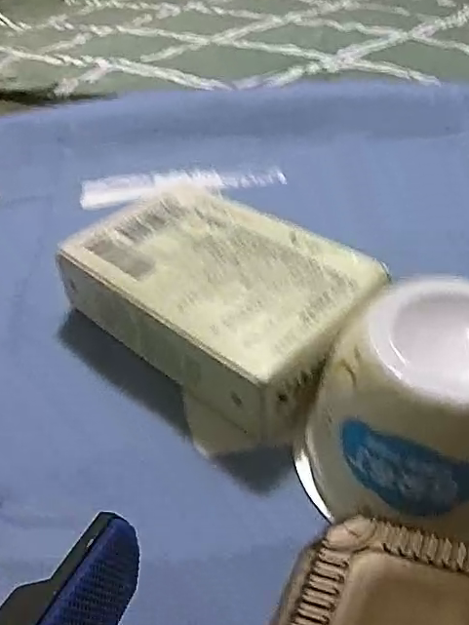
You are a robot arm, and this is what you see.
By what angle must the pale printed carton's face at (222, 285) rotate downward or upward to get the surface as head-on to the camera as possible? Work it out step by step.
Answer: Normal (right, down, forward): [-0.06, -0.75, -0.66]
Result: turn it 51 deg downward
